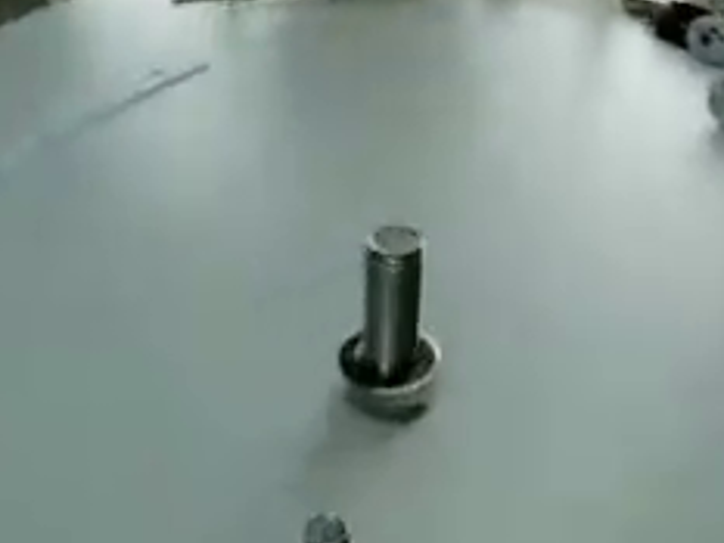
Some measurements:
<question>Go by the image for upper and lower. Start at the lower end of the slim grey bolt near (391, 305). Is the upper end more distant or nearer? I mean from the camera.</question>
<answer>nearer</answer>
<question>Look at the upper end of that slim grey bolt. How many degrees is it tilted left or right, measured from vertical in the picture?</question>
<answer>2° right</answer>
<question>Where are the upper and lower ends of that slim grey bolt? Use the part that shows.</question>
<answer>(394, 227) and (388, 383)</answer>
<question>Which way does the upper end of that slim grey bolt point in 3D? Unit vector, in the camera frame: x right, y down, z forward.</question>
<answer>(0.00, -0.83, -0.56)</answer>
